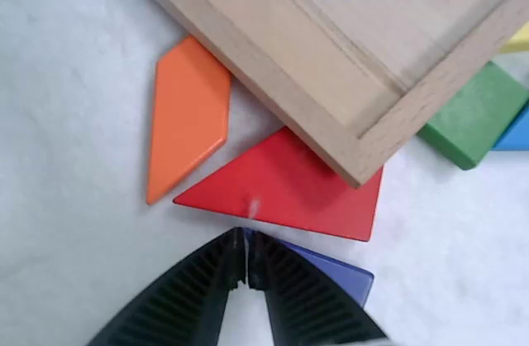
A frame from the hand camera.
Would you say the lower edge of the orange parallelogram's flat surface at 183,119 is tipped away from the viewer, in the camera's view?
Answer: No
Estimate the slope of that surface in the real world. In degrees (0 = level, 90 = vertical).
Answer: 1 degree
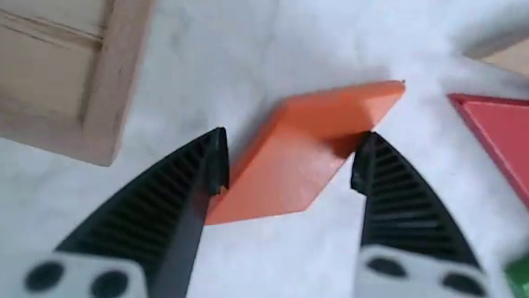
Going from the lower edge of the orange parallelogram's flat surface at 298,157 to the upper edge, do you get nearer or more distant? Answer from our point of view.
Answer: Nearer
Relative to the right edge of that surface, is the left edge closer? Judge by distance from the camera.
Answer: Yes
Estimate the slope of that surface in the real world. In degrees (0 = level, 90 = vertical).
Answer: 1 degree
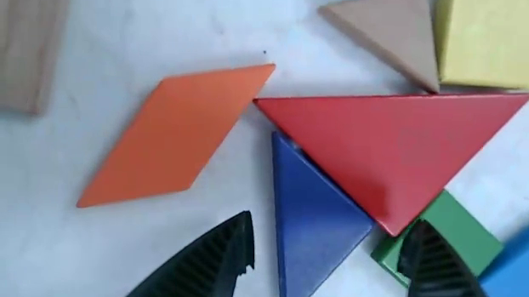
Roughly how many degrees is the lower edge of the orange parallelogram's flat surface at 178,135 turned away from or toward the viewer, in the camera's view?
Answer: Away from the viewer by 2 degrees
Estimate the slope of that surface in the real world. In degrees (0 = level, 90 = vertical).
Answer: 1 degree
